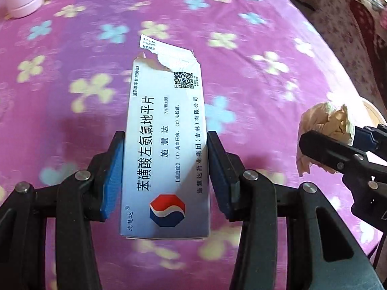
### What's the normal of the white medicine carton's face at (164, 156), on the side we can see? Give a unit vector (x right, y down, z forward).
x=0.19, y=-0.26, z=-0.95

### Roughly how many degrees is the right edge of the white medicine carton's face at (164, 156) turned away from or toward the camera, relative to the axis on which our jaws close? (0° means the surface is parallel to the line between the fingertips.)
Away from the camera by 3 degrees.

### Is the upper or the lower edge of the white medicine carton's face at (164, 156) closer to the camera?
The lower edge.

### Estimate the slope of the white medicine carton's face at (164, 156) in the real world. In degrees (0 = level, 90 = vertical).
5 degrees.

